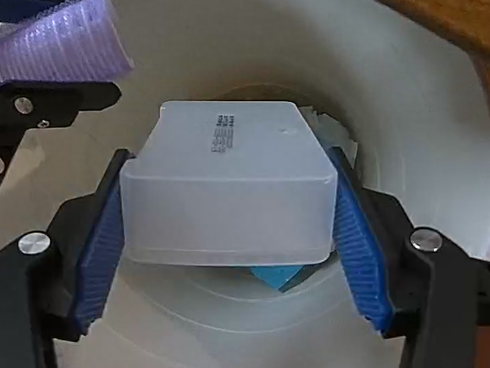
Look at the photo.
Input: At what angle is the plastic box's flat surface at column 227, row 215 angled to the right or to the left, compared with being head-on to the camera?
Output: left by 6 degrees
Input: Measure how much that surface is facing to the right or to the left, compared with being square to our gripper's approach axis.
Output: left by 5 degrees
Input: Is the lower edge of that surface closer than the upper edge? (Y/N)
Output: N
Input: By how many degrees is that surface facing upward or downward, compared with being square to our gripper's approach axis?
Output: up by 26 degrees
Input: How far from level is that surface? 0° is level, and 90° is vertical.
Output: 11 degrees
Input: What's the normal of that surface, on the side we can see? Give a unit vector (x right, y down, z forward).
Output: (-0.05, 0.09, -0.99)
